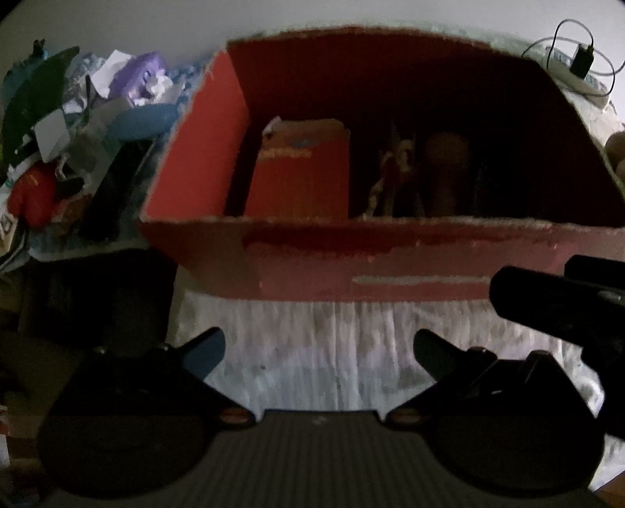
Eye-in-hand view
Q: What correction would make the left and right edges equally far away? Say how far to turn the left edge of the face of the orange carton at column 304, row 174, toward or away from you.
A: turn it toward me by 9 degrees
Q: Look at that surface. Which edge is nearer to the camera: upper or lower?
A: the lower edge
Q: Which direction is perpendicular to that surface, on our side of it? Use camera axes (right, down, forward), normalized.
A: [-0.09, -0.41, -0.91]
